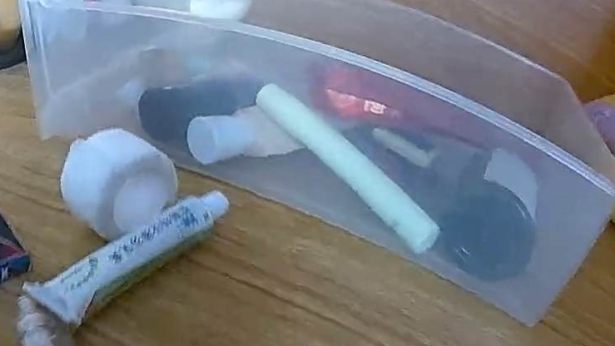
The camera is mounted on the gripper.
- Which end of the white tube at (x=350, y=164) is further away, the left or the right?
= Right
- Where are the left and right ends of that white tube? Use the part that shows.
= (x=260, y=90) and (x=432, y=245)
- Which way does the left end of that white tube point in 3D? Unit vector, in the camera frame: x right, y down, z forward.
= [-0.77, -0.64, -0.10]
